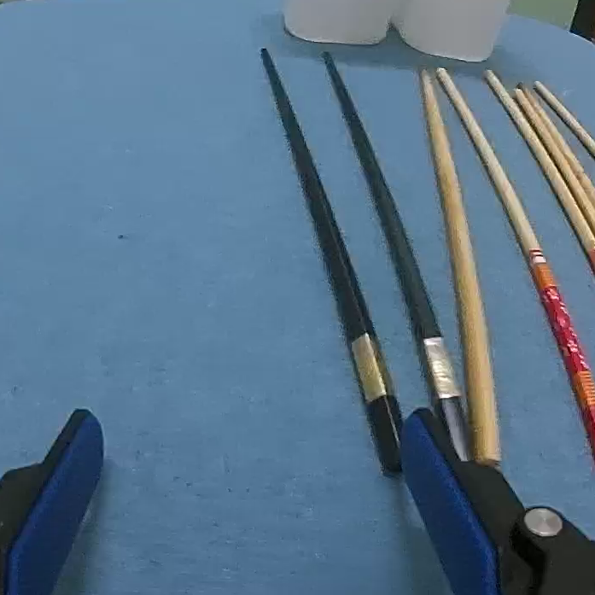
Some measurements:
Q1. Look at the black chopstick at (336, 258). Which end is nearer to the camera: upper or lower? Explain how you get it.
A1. Ends: upper (262, 49); lower (399, 471)
Axis, lower to upper (right, down, forward): [-0.18, -0.77, 0.62]
Result: Lower.

